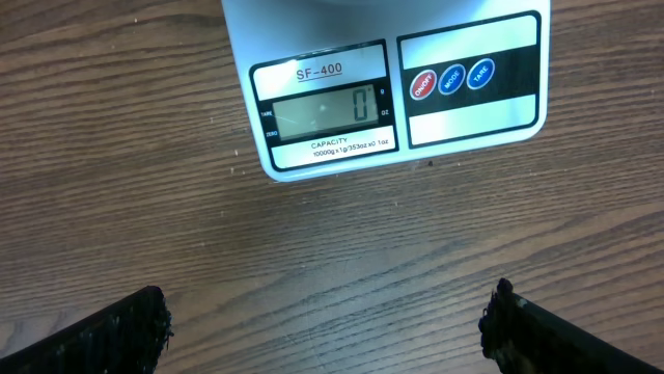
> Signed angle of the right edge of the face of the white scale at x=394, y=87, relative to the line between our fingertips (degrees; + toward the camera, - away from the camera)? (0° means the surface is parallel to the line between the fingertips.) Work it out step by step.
Normal (right, down, forward): (0.00, 0.33, -0.94)
Line between the fingertips: (1.00, 0.01, 0.00)
Result: 0
